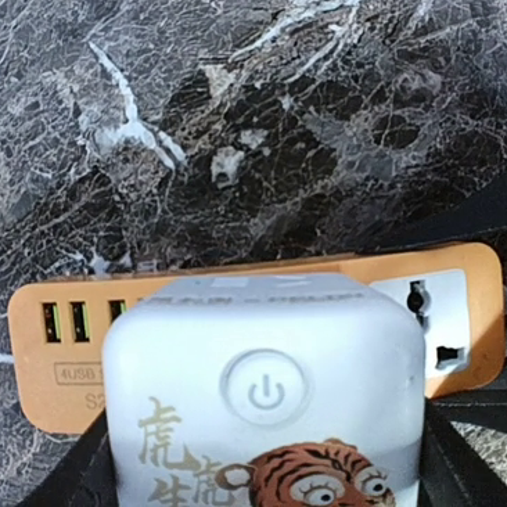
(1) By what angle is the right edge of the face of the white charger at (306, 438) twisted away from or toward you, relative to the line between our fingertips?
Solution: 2 degrees away from me
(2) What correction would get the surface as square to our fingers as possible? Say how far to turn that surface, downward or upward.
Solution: turn it 30 degrees downward
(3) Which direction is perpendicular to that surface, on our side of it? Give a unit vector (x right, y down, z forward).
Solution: (0.01, 0.05, -1.00)
